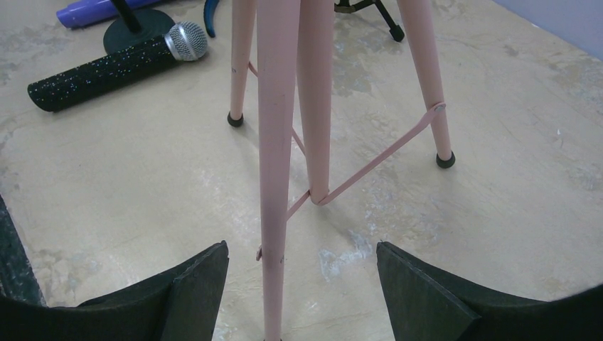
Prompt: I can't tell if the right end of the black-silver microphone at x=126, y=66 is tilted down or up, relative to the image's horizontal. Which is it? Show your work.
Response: Ends: right x=205, y=35; left x=33, y=102
Result: up

